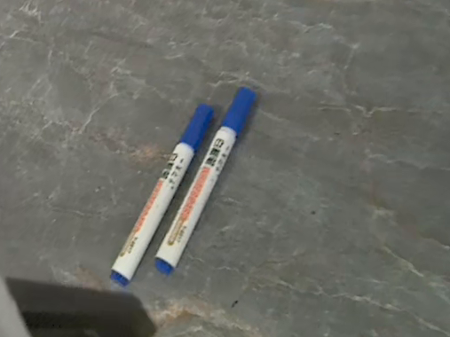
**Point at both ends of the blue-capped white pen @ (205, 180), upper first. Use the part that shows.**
(249, 89) and (160, 272)

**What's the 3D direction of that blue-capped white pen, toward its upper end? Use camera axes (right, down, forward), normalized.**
x=0.42, y=-0.83, z=0.37

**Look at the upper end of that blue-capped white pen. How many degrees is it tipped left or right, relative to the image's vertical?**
Right by 26 degrees

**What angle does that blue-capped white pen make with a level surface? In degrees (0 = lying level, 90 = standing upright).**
1 degree

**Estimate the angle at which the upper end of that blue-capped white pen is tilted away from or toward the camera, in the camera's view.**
Away from the camera by 21 degrees

